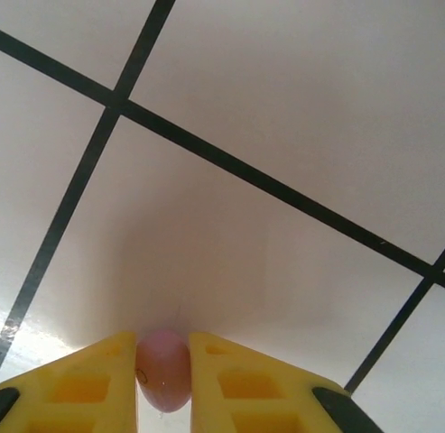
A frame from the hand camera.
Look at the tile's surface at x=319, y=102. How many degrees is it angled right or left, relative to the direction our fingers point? 4° right
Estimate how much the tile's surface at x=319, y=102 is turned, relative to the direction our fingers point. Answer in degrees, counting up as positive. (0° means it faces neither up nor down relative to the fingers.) 12
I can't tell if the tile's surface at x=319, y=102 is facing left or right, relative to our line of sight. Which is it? right
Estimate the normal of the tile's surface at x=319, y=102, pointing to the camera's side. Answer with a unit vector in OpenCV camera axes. x=0.24, y=0.24, z=-0.94
